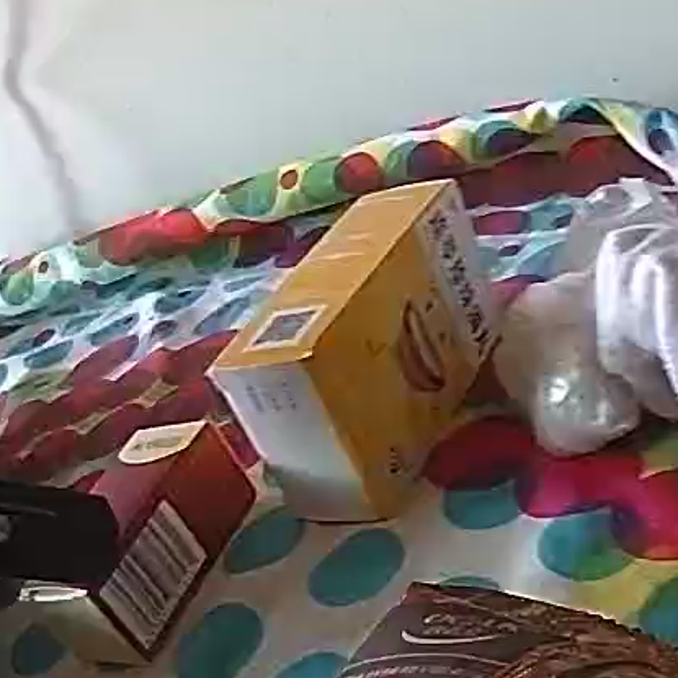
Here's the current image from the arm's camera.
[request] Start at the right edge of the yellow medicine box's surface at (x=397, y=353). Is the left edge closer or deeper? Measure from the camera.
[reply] Closer.
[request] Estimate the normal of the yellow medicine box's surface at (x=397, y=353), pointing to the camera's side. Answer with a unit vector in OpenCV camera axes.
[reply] (0.80, -0.08, -0.59)
